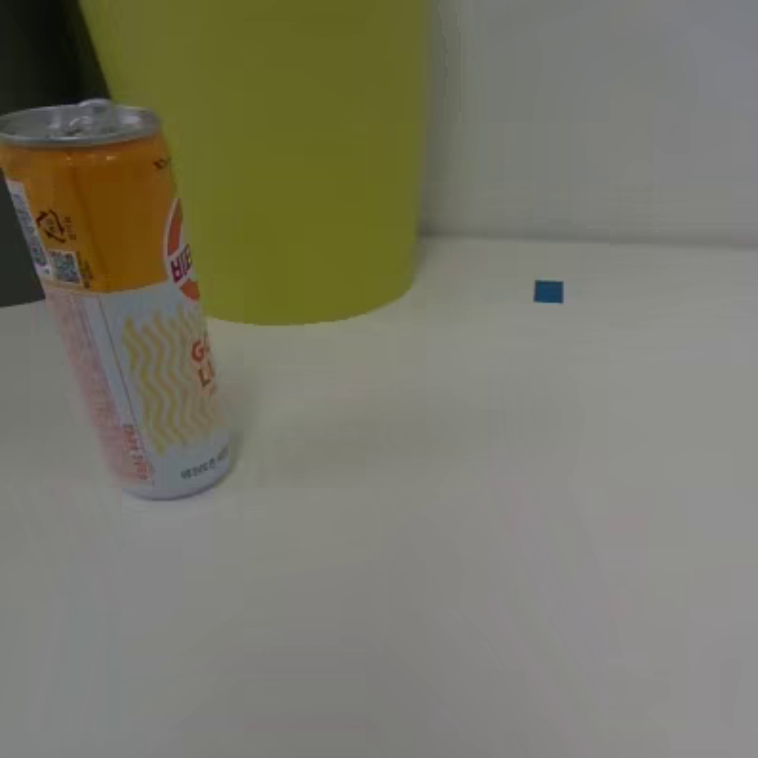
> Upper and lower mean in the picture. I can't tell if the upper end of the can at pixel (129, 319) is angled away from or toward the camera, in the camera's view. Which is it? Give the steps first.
Ends: upper (71, 102); lower (177, 497)
Axis, lower to upper (right, down, forward): x=-0.03, y=-0.90, z=-0.44
Result: toward the camera
